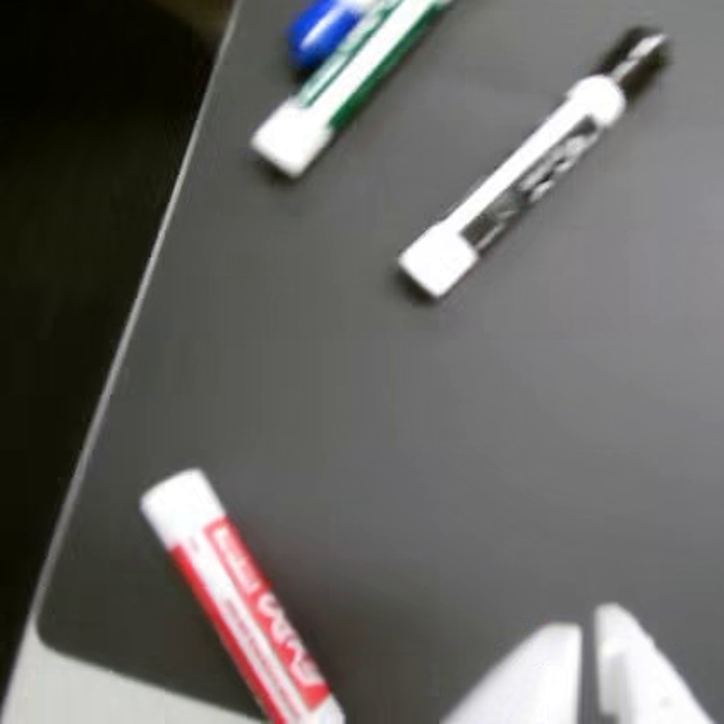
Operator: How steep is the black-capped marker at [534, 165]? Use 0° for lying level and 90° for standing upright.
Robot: 2 degrees
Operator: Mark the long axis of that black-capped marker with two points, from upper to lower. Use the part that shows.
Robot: [664, 33] and [417, 284]
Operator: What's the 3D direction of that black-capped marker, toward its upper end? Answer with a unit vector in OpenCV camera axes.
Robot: [0.68, -0.72, -0.15]
